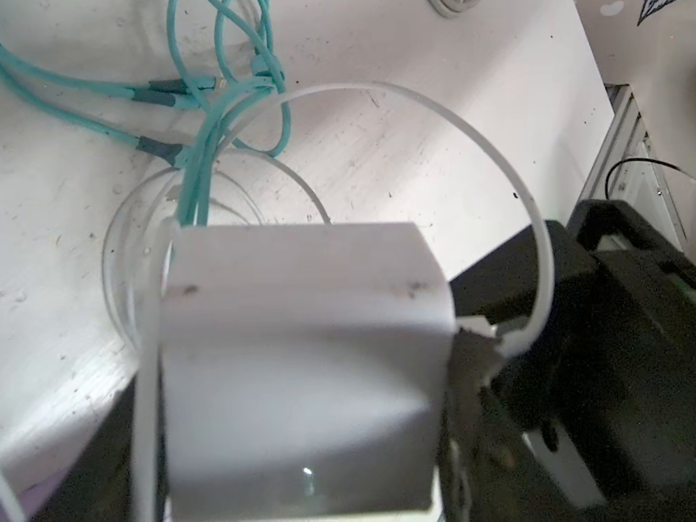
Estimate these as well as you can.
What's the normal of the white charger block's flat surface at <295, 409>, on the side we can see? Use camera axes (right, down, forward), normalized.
x=0.19, y=0.47, z=-0.86
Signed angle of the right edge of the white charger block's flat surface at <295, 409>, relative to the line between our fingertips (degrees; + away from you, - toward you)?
5
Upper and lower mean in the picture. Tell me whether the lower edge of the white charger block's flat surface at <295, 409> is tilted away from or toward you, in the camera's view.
away
